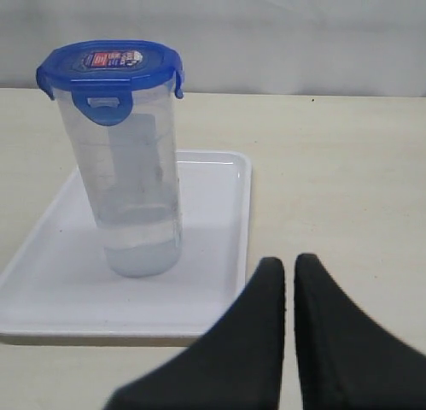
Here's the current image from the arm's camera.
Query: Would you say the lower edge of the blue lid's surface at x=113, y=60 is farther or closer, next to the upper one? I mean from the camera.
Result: Closer.
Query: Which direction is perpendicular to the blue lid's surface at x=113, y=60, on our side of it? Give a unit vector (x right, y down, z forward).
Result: [-0.05, -0.76, -0.65]
